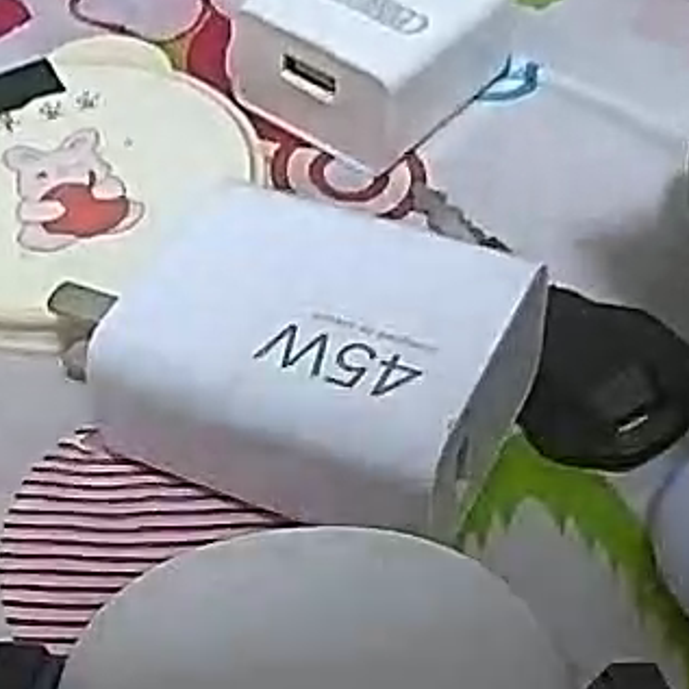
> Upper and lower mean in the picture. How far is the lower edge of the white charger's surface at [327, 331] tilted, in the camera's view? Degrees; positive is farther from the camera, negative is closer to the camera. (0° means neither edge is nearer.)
-44
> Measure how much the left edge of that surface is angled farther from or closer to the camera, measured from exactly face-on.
Farther from the camera by 4 deg.
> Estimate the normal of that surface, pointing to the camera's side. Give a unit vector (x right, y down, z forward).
[-0.04, -0.68, -0.73]
